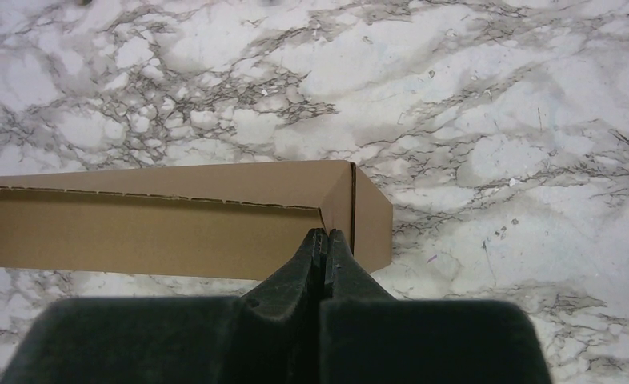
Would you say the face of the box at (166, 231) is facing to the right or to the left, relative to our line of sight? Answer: left
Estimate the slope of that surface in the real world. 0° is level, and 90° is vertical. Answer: 8°
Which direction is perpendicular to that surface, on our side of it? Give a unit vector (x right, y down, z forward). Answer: [-0.29, 0.06, -0.96]
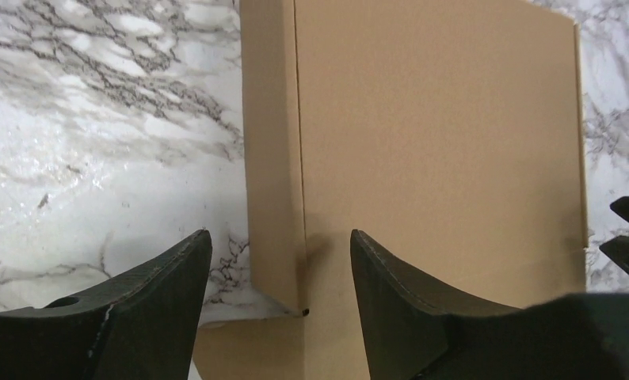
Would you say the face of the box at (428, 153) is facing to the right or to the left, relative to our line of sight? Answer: right
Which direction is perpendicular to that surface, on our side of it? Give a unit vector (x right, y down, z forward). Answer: [0.49, -0.04, -0.87]
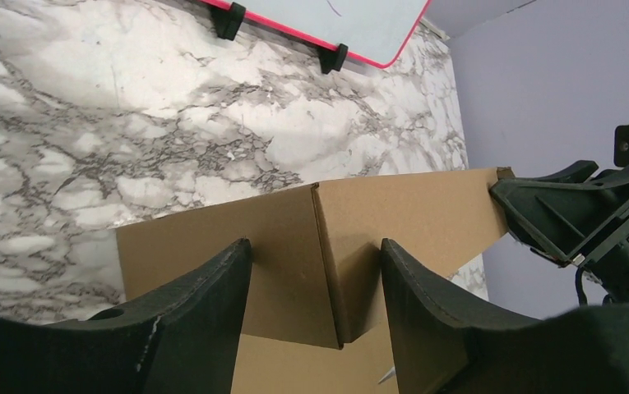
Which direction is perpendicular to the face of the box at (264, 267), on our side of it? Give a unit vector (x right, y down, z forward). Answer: [-0.67, 0.04, -0.74]
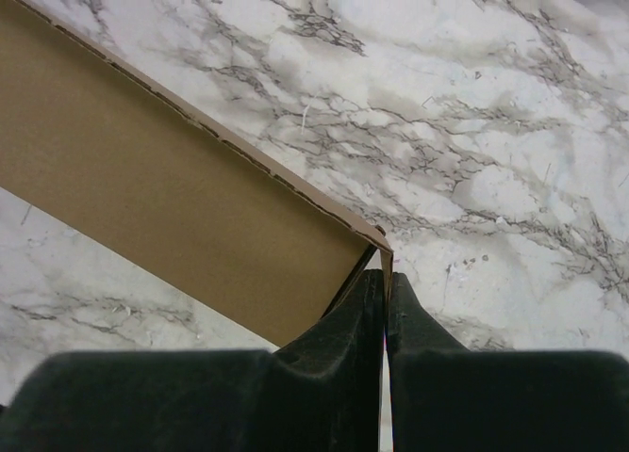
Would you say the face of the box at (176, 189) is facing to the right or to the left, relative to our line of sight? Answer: left
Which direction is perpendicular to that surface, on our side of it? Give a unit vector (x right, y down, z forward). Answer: [-0.10, 0.09, -0.99]
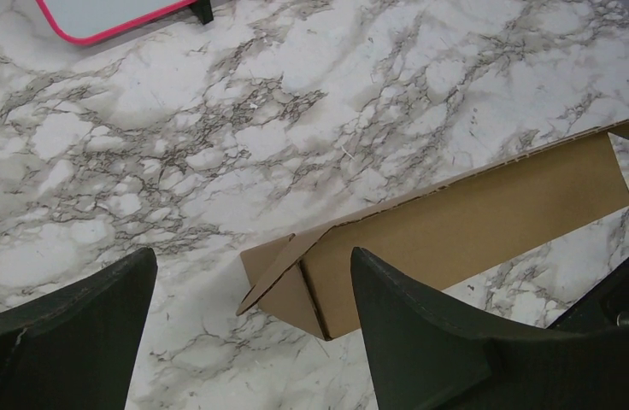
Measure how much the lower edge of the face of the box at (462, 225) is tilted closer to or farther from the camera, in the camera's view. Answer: 7° closer
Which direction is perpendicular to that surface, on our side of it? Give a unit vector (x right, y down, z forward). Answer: [0.35, -0.13, -0.93]
